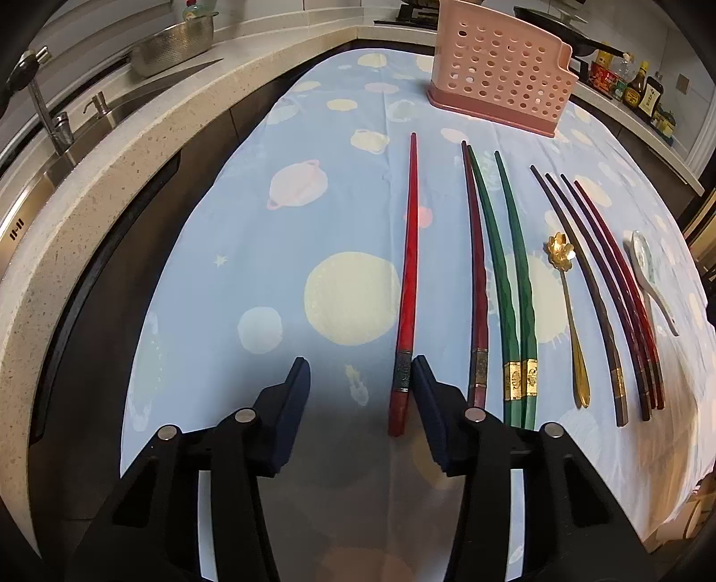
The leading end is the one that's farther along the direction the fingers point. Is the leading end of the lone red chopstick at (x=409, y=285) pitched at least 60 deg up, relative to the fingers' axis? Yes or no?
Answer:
No
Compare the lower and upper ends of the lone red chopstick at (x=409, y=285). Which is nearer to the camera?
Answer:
The lower end
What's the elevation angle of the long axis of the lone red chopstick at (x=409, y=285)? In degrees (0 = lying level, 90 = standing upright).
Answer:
0 deg
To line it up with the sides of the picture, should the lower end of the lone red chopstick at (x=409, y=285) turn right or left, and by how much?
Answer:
Turn it 3 deg right
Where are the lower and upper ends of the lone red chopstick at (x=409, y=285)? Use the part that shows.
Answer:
(x=394, y=437) and (x=413, y=133)
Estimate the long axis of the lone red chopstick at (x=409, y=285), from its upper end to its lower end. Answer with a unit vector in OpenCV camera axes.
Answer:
x=-0.15, y=0.87, z=-0.48
